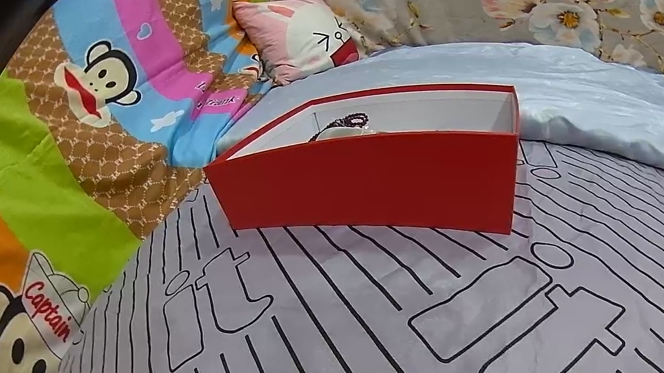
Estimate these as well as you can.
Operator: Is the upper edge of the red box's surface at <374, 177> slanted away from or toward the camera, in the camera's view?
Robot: Toward.
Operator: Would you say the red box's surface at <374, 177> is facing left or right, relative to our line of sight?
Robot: Left.
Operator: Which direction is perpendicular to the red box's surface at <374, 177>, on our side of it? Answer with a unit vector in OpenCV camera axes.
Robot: (-0.41, 0.50, -0.76)
